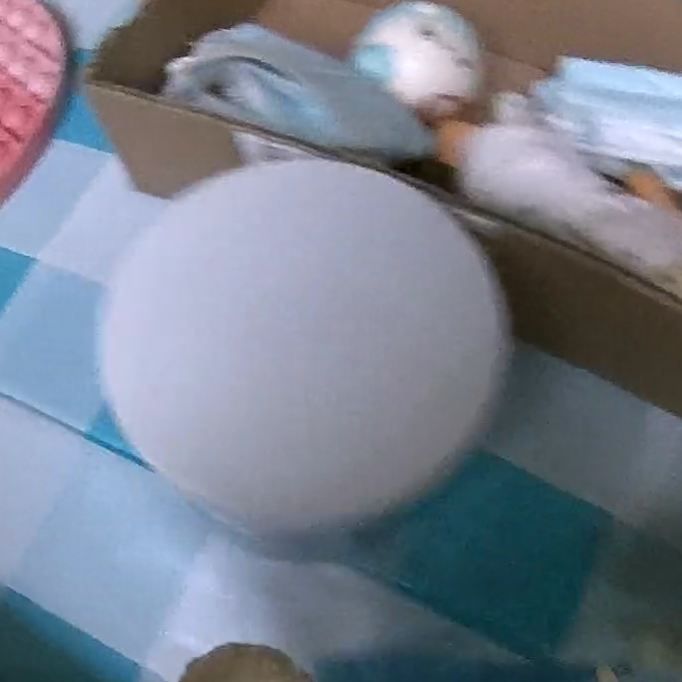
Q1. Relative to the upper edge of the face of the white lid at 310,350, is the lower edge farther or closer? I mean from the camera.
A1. closer

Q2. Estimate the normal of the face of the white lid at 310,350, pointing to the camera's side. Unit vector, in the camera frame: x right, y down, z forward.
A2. (0.02, -0.41, -0.91)

